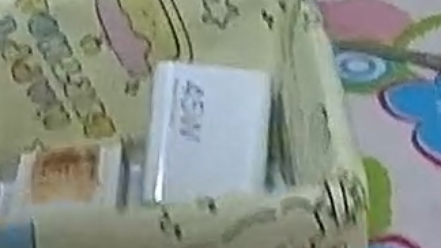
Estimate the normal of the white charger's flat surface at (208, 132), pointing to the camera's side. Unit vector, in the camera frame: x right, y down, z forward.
(0.02, -0.27, -0.96)
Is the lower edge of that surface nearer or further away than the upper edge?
nearer
